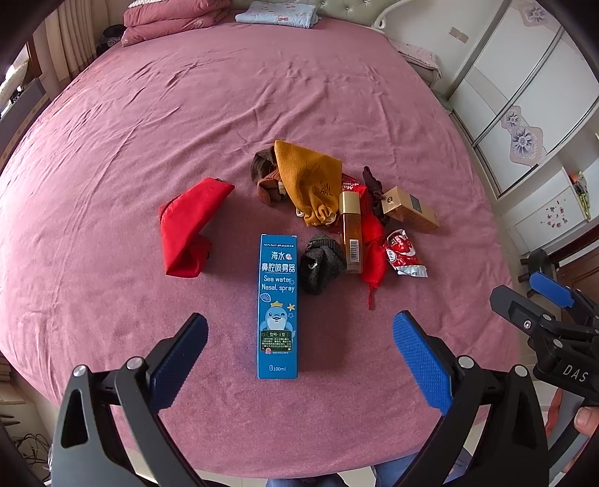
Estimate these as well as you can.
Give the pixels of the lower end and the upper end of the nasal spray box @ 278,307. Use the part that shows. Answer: 279,379 and 279,235
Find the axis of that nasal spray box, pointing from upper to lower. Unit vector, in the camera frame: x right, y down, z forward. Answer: (0.01, 0.94, -0.35)
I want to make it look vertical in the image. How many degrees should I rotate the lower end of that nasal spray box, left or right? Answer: 0 degrees
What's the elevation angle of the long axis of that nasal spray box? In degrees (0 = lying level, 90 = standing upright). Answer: 3 degrees
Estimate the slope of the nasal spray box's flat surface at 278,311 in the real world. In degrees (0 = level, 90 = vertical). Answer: 3 degrees
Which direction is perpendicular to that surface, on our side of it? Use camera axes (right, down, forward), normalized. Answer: (0.15, -0.35, -0.92)
